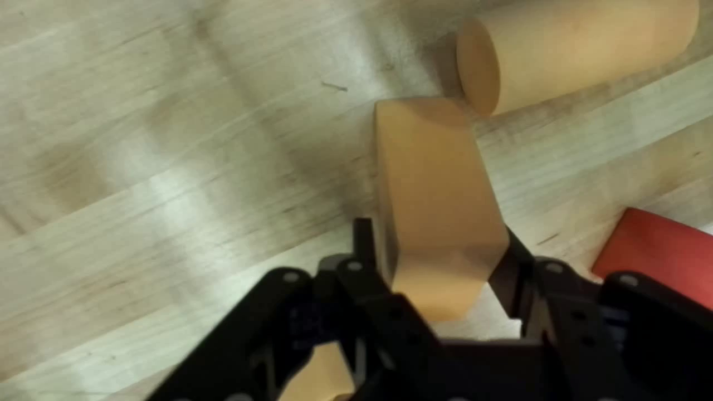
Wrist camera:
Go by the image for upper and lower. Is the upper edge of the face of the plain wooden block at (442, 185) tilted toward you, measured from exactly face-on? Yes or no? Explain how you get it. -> Normal (right, down, forward): x=0.05, y=-0.59, z=-0.81
Result: No
